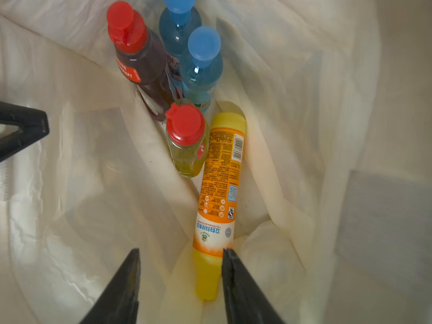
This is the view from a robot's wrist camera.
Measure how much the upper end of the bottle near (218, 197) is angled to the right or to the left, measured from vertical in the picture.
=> Right by 9 degrees.
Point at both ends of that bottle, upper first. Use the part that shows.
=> (232, 112) and (201, 298)
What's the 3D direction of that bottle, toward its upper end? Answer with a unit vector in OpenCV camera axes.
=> [0.18, -0.98, 0.07]
